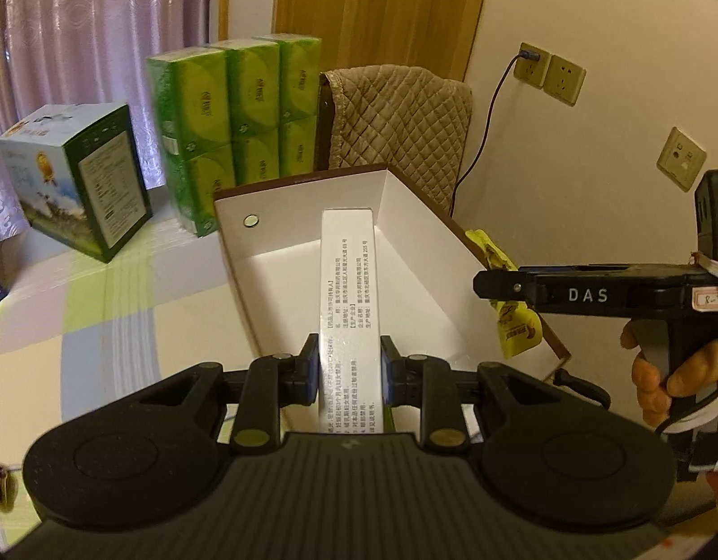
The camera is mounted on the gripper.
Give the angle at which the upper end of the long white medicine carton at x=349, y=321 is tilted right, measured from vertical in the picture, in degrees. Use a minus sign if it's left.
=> -2
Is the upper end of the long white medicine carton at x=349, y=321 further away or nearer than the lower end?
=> further away
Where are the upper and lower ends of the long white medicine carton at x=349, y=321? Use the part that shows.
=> x=346, y=208 and x=352, y=433
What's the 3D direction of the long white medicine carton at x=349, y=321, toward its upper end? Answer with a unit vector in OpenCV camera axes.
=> (-0.04, -0.91, 0.41)
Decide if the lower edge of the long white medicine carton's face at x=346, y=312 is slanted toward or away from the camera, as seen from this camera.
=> toward
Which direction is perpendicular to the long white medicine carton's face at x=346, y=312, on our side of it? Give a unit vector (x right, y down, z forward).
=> (0.03, -0.41, -0.91)
